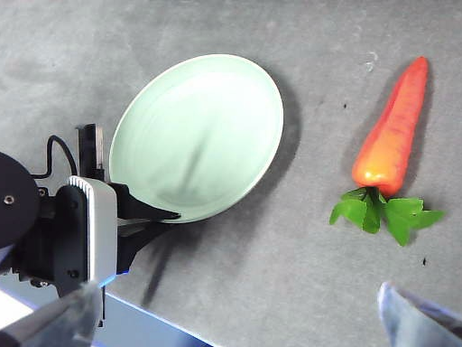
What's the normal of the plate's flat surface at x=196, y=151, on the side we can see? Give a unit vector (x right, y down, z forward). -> [-0.40, -0.38, -0.83]
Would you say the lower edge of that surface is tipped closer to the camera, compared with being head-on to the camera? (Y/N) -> Y
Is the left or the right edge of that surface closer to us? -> Right
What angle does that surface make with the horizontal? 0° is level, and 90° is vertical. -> 1 degree
